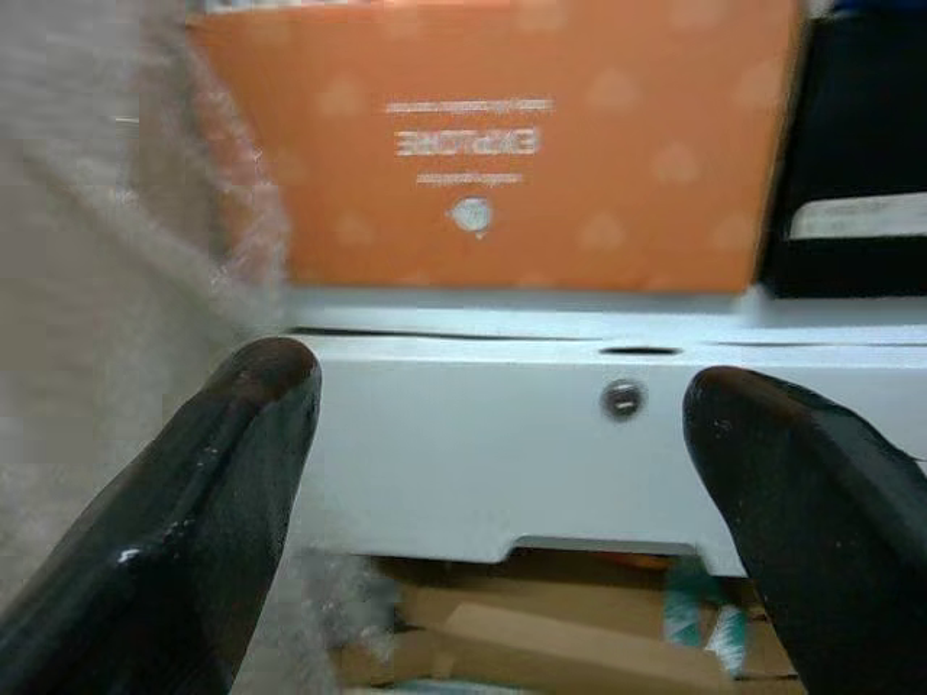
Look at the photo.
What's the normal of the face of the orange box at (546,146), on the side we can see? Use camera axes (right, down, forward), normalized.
x=-0.16, y=0.44, z=-0.88
